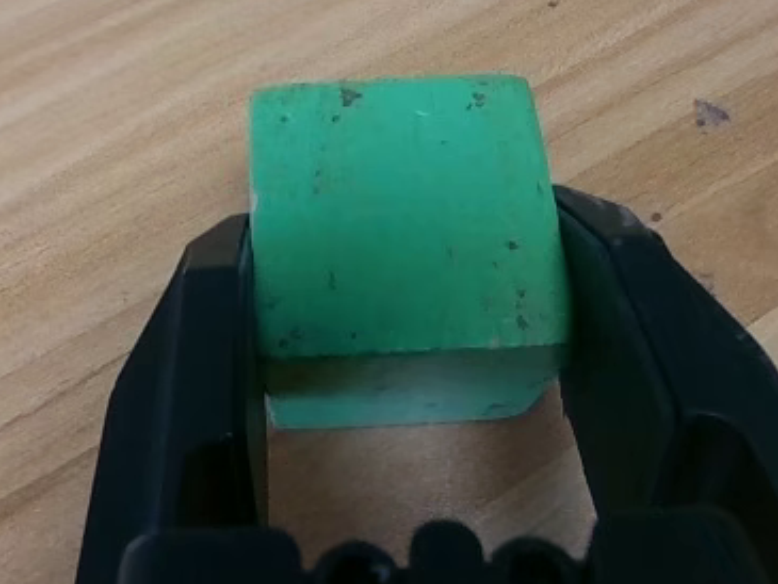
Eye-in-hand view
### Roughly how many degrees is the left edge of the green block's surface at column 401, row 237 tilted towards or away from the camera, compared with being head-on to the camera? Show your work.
Normal (right, down, forward): [0.06, -0.35, -0.93]
Result: towards by 5°

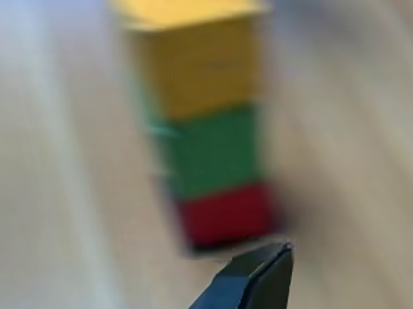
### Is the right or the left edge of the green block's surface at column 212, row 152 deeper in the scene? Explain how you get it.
Normal (right, down, forward): [0.24, 0.65, -0.72]
Result: right

